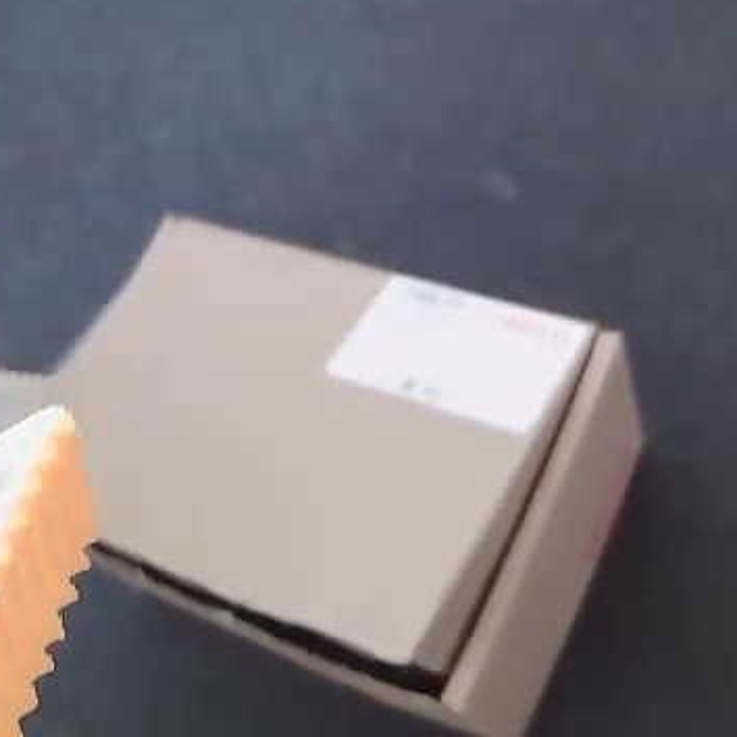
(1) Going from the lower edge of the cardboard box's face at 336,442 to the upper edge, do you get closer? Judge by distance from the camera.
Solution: No
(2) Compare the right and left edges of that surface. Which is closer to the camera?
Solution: Right
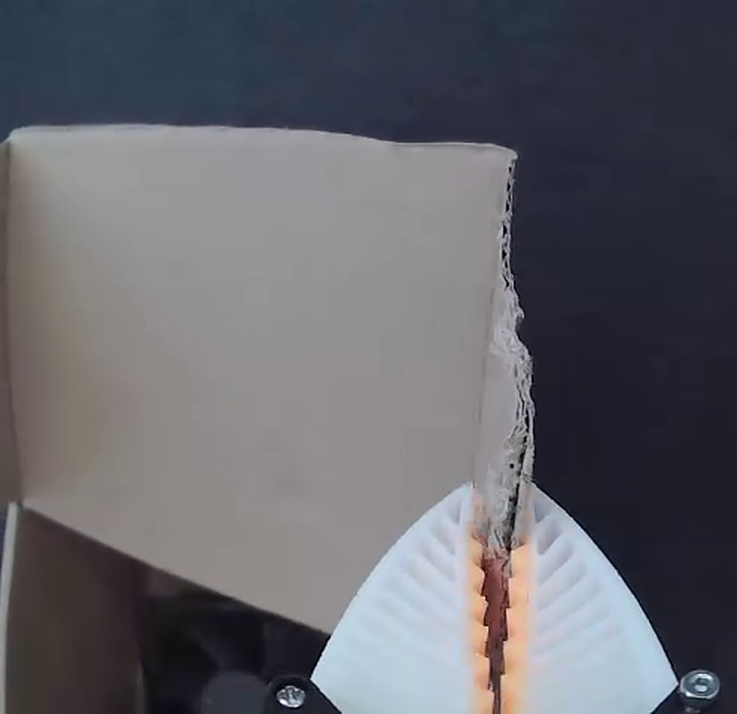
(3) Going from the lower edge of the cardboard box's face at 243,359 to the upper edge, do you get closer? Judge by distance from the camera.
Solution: Yes
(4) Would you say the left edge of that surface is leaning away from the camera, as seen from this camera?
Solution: Yes
